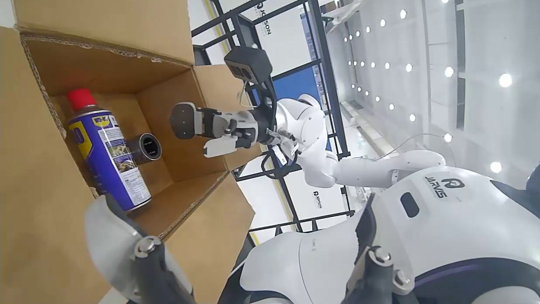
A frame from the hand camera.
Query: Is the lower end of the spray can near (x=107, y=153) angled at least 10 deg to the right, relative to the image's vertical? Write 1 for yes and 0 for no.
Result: 1
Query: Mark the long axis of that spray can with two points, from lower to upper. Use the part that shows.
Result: (x=136, y=207) and (x=75, y=89)
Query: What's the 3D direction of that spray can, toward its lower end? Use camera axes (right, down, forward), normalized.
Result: (0.33, 0.94, 0.13)
